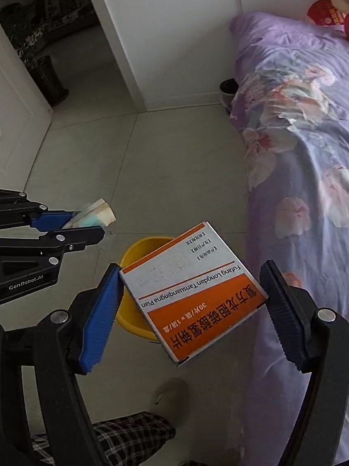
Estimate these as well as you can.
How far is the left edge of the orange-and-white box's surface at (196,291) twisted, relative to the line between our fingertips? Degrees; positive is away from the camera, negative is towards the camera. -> 5
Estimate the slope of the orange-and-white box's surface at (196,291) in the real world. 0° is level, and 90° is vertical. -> 8 degrees
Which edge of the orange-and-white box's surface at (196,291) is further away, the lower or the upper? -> upper
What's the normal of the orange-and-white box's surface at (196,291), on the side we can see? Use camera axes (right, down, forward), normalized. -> x=-0.15, y=-0.52, z=-0.84
